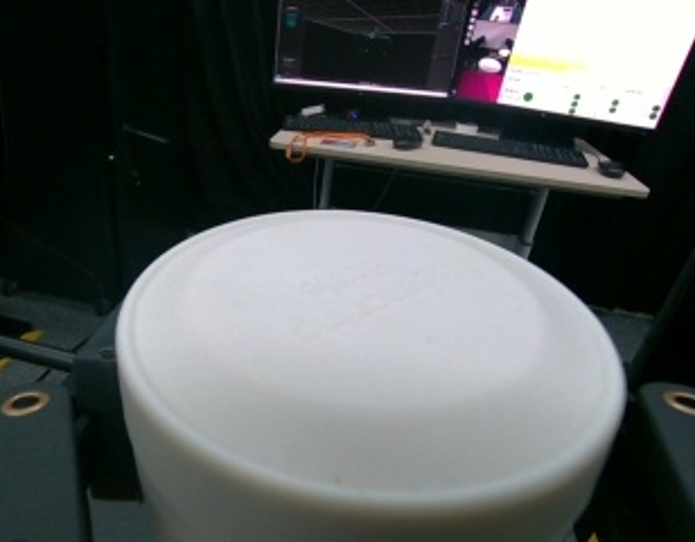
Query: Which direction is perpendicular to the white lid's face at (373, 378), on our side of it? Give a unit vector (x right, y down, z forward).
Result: x=0.10, y=-0.82, z=-0.57
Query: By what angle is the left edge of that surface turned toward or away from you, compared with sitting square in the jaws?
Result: 1 degree toward me
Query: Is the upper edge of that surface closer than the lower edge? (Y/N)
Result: N
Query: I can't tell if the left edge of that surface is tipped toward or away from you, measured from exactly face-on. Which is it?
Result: Toward me
